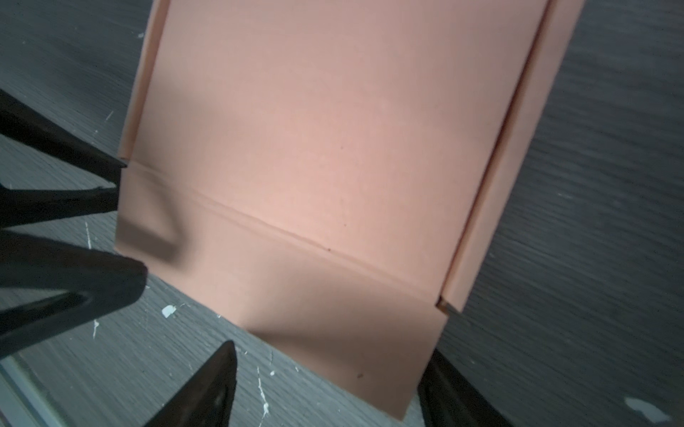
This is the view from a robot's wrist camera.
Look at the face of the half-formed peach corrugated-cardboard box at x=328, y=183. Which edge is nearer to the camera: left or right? Right.
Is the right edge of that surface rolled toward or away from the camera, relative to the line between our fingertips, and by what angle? Toward by 17 degrees.
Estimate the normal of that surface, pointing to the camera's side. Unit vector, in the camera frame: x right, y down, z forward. x=-0.22, y=-0.02, z=-0.98
